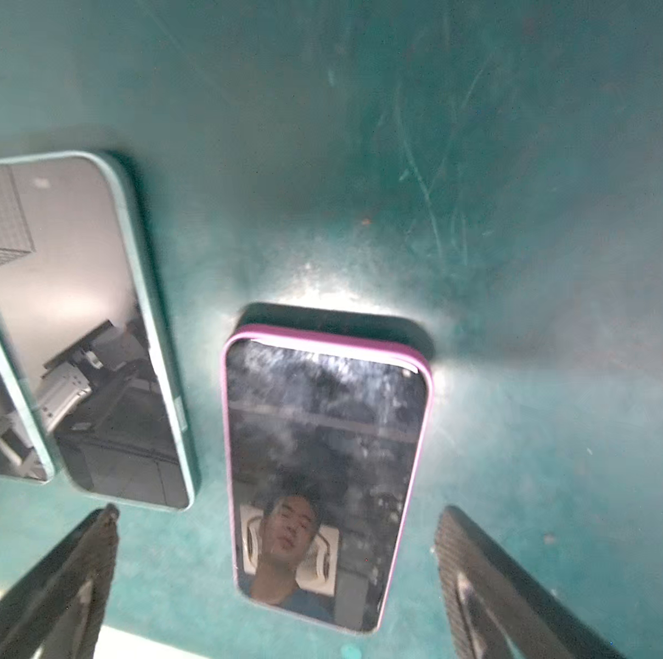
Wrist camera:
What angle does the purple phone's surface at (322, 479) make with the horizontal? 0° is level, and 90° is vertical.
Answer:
1 deg
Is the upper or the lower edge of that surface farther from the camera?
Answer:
The lower edge
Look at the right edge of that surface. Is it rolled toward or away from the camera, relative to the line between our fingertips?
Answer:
Toward the camera
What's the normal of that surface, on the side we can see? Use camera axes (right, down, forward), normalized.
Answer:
x=-0.09, y=0.45, z=-0.89
